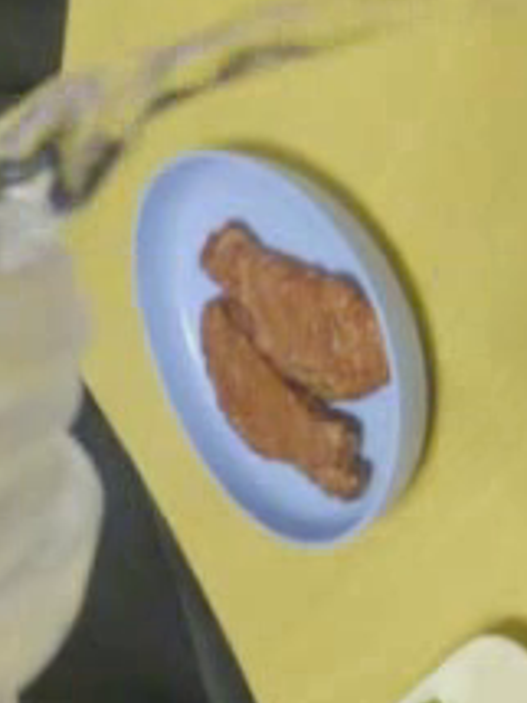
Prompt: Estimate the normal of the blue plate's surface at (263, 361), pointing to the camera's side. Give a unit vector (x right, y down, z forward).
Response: (-0.80, 0.18, -0.58)

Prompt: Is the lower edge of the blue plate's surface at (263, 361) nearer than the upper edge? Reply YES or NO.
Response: NO

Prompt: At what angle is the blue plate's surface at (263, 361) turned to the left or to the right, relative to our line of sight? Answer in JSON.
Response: {"direction": "left", "degrees": 54}

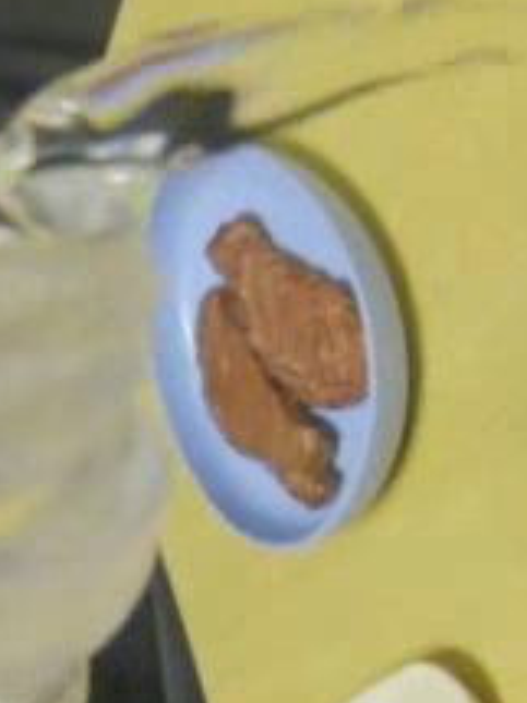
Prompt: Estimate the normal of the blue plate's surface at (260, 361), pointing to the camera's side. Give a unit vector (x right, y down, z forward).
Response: (-0.83, 0.06, -0.55)

